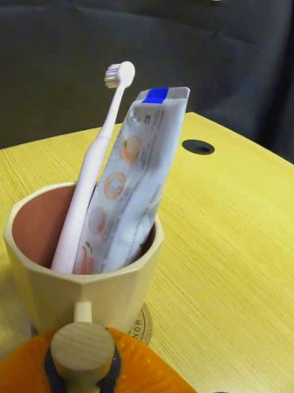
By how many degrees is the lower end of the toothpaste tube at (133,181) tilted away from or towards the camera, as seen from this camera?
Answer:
0 degrees
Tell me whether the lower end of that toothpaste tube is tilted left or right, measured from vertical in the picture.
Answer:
left
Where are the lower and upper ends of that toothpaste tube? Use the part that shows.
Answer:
(95,279) and (167,81)
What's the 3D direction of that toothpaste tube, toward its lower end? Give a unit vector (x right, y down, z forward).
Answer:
[-0.32, 0.95, 0.04]
